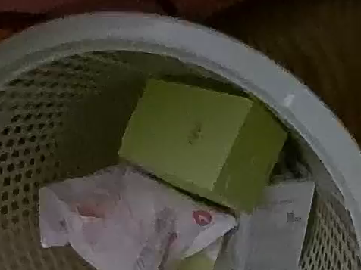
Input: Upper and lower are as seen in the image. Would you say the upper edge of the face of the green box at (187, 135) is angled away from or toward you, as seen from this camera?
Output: away
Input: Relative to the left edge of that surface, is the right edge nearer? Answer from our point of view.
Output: yes
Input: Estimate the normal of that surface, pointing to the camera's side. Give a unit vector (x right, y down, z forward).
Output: x=-0.58, y=-0.34, z=-0.74
